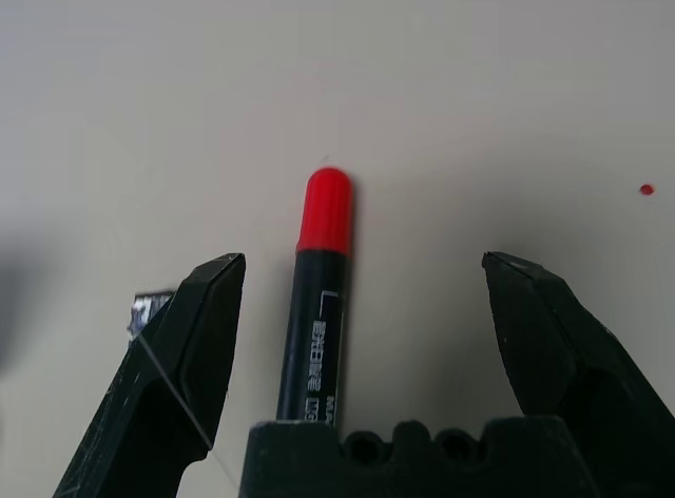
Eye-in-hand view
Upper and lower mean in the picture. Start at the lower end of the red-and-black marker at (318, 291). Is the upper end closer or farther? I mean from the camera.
farther
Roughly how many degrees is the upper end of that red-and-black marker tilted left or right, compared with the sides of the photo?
right by 6°
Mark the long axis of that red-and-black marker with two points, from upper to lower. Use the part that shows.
(331, 167) and (305, 422)
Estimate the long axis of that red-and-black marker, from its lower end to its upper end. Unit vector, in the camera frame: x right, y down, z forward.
[0.08, -0.93, 0.37]
